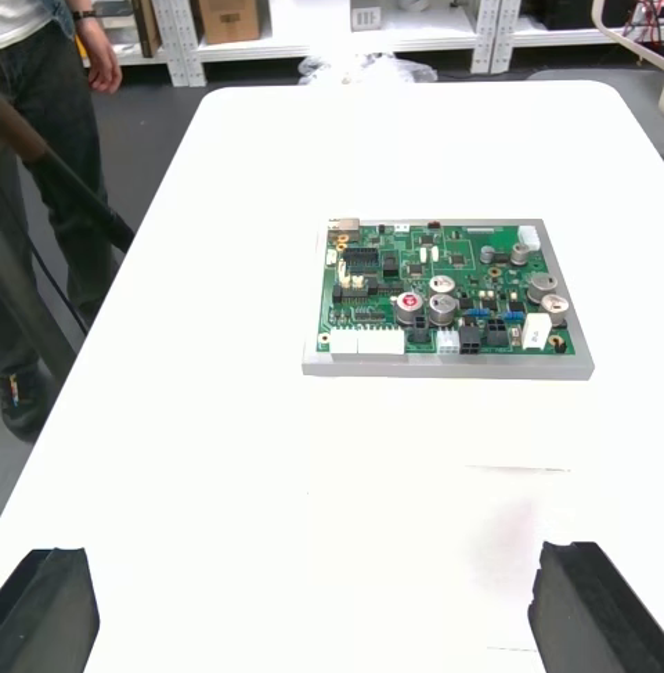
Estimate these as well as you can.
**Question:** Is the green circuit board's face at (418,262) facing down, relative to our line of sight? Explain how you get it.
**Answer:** Normal (right, down, forward): [-0.05, -0.66, -0.75]
Result: Nope.

